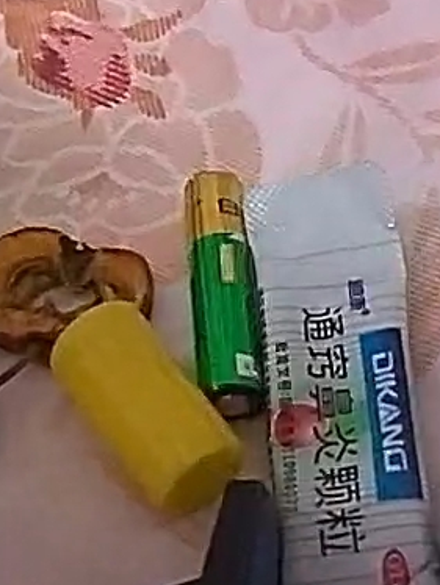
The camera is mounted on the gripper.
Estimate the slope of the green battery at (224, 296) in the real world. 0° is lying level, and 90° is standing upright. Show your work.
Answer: Ends: lower (239, 422); upper (212, 170)
Axis, upper to lower (right, down, forward): (0.08, 0.82, -0.57)
Up: (-0.21, -0.60, -0.77)
Result: 4 degrees.
